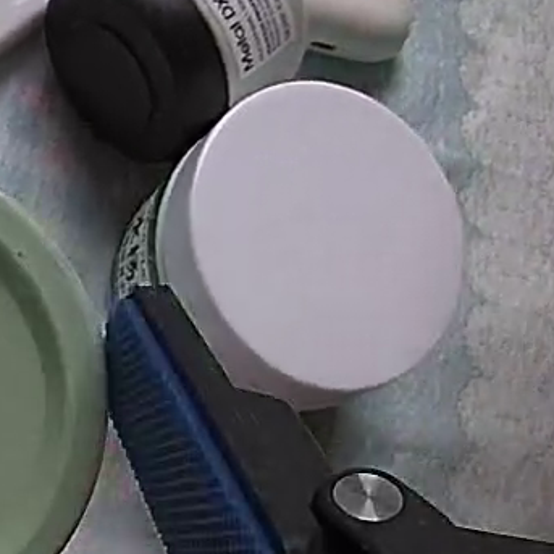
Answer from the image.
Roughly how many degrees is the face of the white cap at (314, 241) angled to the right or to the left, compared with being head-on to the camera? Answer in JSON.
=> {"direction": "right", "degrees": 29}
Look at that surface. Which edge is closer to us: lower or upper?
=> Lower
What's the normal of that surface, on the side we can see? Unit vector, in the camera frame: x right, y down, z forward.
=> [0.44, -0.27, -0.86]
